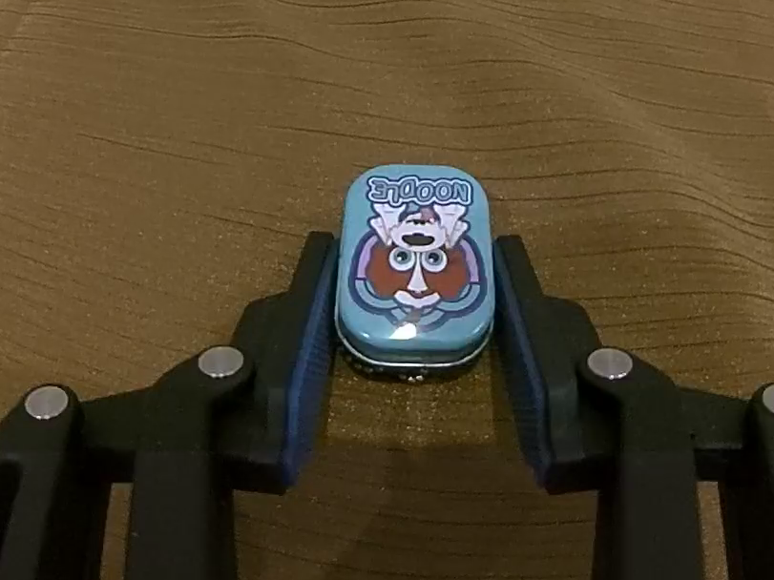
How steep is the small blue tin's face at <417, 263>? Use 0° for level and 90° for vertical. 4°
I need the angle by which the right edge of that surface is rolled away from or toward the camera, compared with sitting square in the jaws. 0°
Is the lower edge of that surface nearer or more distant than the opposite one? nearer
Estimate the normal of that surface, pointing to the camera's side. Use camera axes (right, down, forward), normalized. x=-0.03, y=-0.31, z=-0.95
